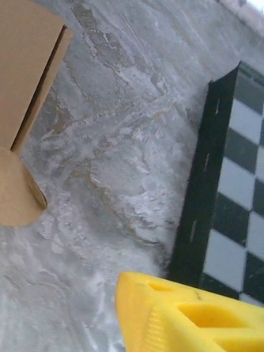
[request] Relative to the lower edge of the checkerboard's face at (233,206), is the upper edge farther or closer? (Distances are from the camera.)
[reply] Farther.
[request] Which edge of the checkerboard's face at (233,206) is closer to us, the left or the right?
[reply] The left edge.
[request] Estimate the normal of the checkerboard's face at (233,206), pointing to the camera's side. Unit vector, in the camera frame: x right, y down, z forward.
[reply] (0.59, -0.29, -0.75)
